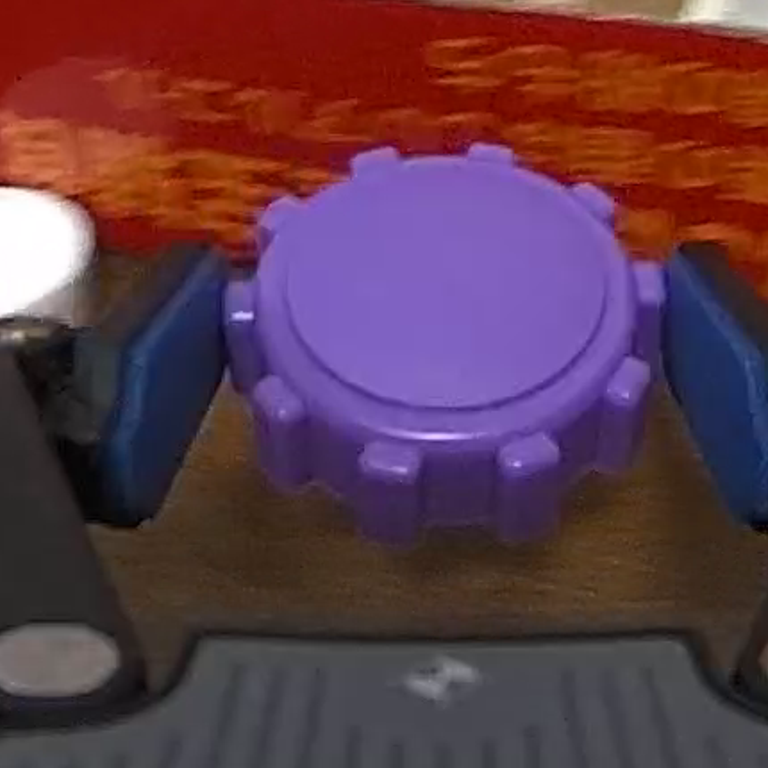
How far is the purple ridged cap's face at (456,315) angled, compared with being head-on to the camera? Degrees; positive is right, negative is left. -2
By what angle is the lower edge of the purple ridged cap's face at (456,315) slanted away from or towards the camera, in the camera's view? towards the camera by 37 degrees
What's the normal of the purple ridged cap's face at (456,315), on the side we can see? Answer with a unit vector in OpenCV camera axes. [-0.07, -0.56, -0.82]
